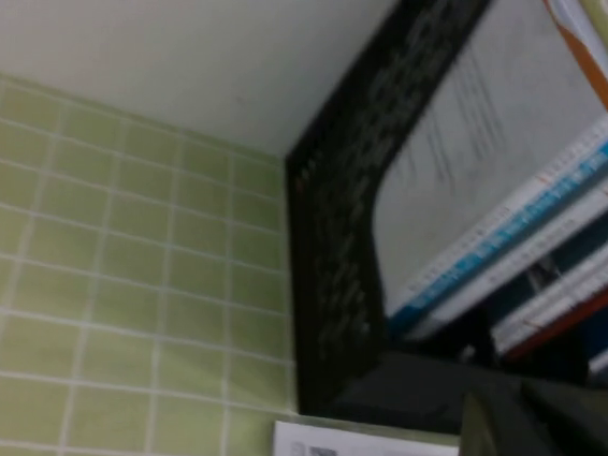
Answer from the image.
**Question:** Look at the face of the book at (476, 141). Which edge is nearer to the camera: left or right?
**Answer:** The right edge.

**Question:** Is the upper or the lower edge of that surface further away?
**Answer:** The upper edge.

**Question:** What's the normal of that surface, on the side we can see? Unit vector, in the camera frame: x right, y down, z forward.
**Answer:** (-0.86, -0.27, -0.42)

